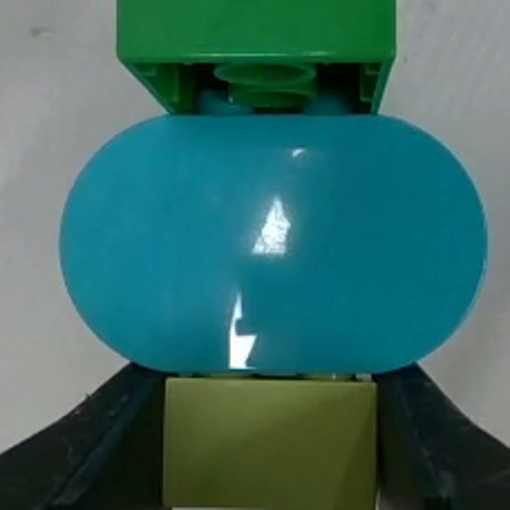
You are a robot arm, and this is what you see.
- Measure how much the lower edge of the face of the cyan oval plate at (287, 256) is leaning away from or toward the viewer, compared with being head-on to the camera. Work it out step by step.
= Normal (right, down, forward): [-0.10, 0.13, -0.99]
Result: 7 degrees away.
